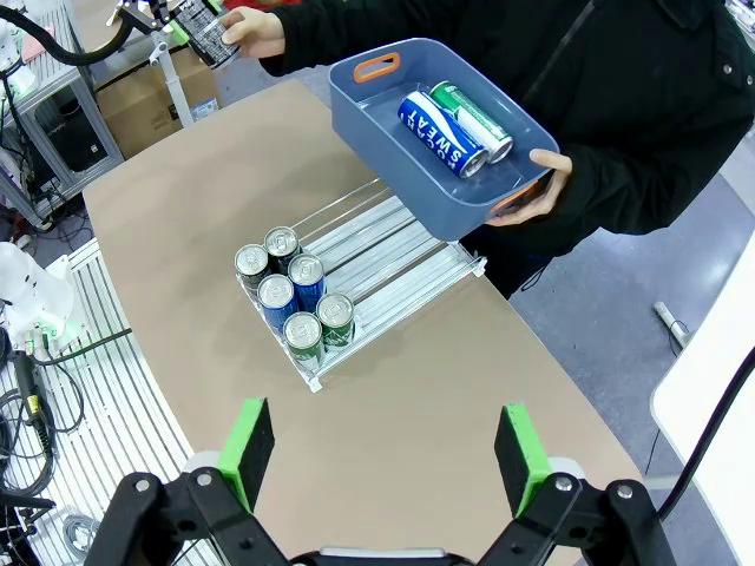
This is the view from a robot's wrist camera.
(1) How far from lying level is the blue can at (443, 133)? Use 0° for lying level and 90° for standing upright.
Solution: 5°.
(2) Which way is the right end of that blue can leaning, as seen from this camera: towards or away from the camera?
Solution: Towards.
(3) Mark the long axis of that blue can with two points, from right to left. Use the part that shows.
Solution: (479, 169) and (406, 98)
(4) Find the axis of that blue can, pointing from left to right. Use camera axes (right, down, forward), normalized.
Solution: [0.62, 0.76, -0.21]
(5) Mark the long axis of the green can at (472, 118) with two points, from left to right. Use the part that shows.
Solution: (436, 85) and (508, 152)
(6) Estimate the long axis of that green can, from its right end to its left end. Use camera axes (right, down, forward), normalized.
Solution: [-0.58, -0.77, 0.27]
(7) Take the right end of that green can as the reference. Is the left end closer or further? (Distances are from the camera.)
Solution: Further.
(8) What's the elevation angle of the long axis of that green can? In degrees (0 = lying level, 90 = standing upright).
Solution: 2°.
